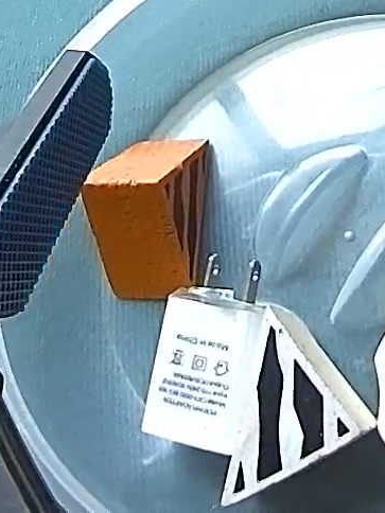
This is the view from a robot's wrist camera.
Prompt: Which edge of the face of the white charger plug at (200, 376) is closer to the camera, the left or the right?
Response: right

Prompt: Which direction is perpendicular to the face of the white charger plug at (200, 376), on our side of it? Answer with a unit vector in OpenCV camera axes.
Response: [-0.48, -0.22, -0.85]

